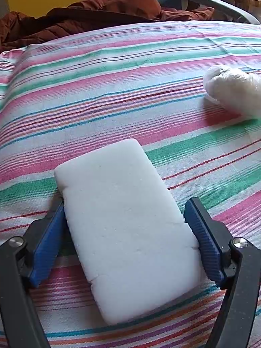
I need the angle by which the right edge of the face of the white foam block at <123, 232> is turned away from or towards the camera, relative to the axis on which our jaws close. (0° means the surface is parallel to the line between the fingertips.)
3° towards.
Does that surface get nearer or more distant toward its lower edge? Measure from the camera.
Nearer.
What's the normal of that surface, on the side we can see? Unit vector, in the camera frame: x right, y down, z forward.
[-0.03, -0.54, -0.84]
